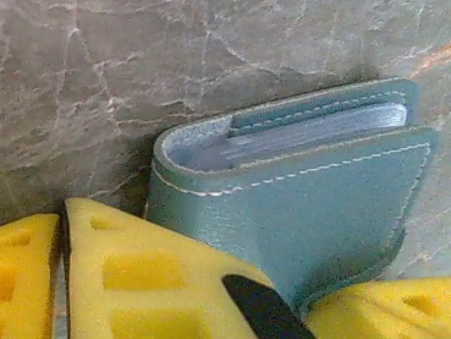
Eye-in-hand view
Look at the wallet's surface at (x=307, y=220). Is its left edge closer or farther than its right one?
Closer.

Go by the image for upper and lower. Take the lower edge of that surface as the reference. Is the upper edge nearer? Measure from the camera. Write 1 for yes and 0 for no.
1

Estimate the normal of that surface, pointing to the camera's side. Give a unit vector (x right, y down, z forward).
(0.62, 0.49, -0.61)

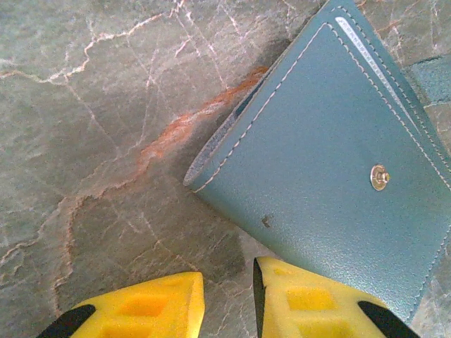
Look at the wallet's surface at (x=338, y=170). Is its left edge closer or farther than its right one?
Closer.

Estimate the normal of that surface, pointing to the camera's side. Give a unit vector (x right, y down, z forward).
(0.41, 0.05, -0.91)

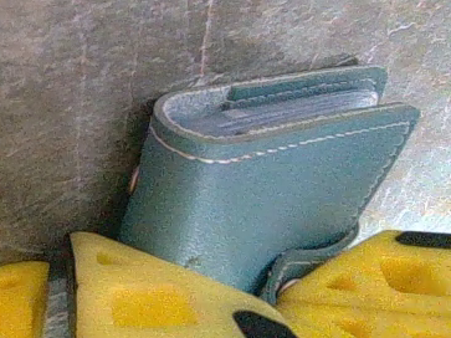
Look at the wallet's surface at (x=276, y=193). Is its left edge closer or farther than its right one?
Closer.

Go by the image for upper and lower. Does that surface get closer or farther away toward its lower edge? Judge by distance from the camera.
Farther away.

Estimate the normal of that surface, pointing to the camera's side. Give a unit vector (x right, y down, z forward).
(0.68, 0.56, -0.48)

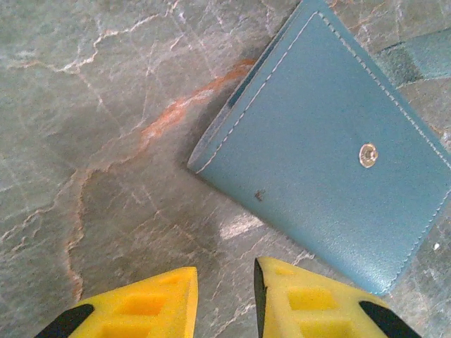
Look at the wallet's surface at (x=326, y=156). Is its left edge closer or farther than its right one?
Closer.

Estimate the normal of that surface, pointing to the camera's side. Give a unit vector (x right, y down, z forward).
(0.31, 0.17, -0.94)

